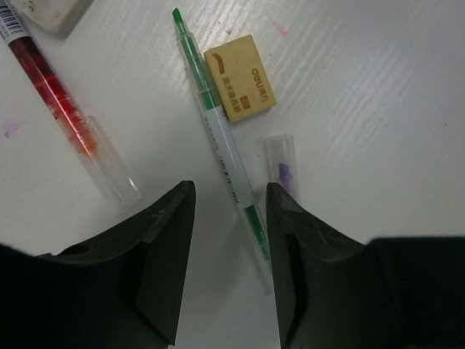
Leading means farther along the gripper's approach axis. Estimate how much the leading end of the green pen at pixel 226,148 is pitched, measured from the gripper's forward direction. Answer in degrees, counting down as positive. -53
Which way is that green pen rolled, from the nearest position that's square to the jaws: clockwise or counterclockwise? counterclockwise
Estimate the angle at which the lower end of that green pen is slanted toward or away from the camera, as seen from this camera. 13 degrees away
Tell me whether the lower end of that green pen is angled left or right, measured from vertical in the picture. right
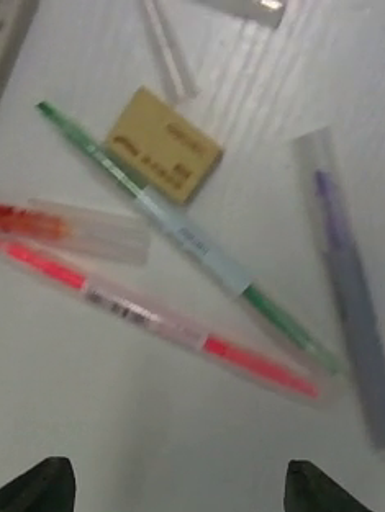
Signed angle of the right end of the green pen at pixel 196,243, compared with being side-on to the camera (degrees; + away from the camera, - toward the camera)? 0
